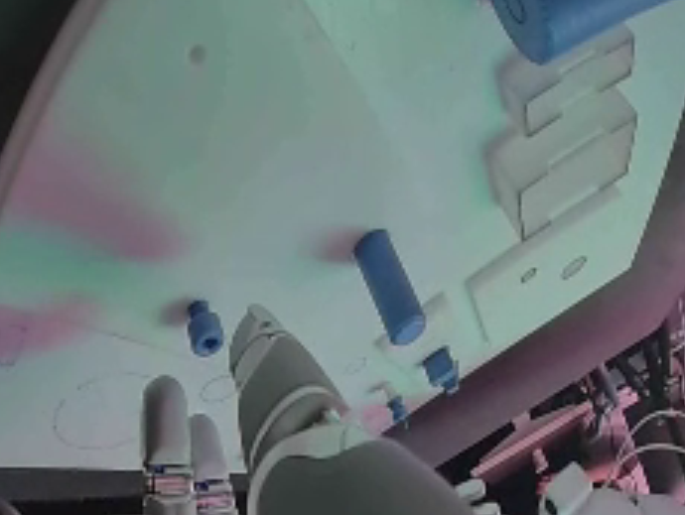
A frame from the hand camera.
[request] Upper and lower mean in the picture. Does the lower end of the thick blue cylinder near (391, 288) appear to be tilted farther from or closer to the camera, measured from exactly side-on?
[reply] Closer to the camera.
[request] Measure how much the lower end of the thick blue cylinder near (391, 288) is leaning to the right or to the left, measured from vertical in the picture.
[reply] To the right by 23 degrees.
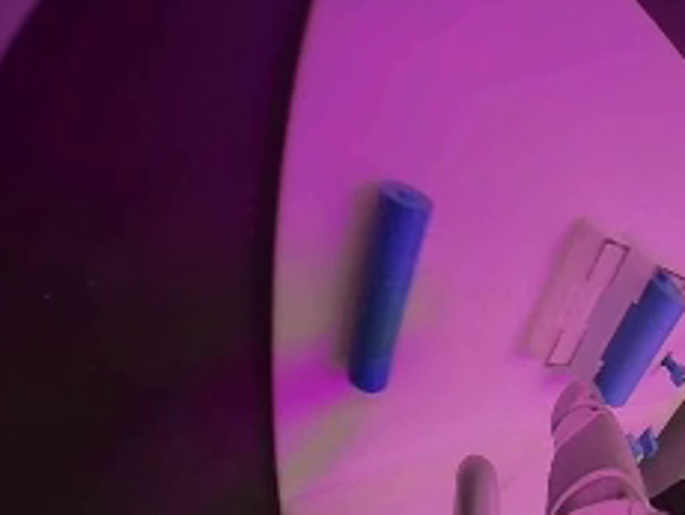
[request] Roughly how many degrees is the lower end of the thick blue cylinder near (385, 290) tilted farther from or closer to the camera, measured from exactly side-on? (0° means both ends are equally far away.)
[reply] Farther from the camera by 27 degrees.
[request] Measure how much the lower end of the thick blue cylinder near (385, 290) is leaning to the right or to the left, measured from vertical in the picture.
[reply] To the left by 12 degrees.
